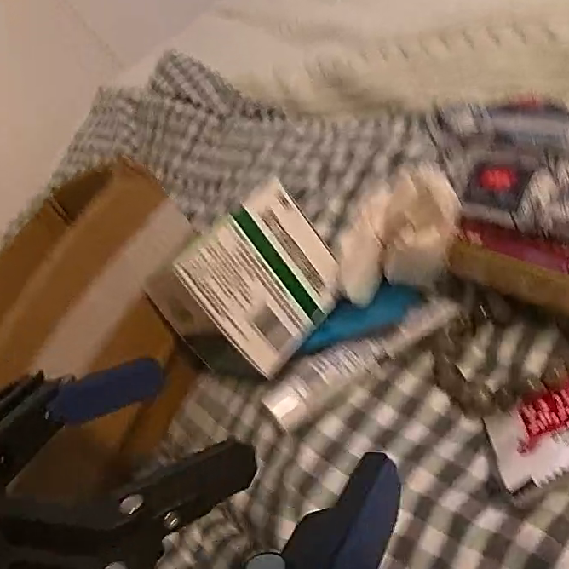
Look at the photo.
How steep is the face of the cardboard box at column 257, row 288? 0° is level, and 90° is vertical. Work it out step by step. Normal (right, down, forward): [0.43, -0.09, -0.90]
Up: [-0.66, -0.50, -0.56]
Result: 74°
